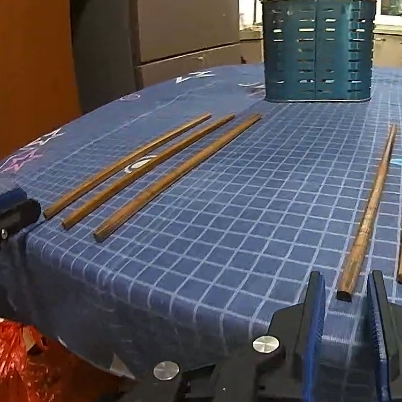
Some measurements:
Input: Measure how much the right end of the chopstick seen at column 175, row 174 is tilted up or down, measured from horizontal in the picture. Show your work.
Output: Ends: right column 261, row 115; left column 95, row 239
Result: Up by 37 deg.
